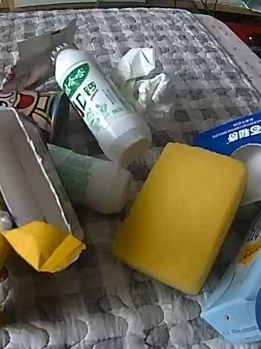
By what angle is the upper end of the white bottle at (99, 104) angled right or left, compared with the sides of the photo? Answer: 36° left
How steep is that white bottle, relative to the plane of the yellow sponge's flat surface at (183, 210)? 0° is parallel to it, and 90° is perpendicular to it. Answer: 17°
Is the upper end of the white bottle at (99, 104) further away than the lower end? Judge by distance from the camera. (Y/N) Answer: Y
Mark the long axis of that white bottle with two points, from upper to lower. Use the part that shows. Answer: (61, 51) and (138, 158)
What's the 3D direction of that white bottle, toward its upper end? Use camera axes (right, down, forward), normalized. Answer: x=-0.54, y=-0.79, z=0.29
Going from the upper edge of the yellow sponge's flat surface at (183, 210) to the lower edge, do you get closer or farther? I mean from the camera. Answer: closer
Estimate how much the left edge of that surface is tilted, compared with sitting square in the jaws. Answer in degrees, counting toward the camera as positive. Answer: -20
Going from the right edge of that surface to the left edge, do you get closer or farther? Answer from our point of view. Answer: farther
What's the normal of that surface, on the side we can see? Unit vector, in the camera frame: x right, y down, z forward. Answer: x=-0.30, y=-0.46, z=-0.84
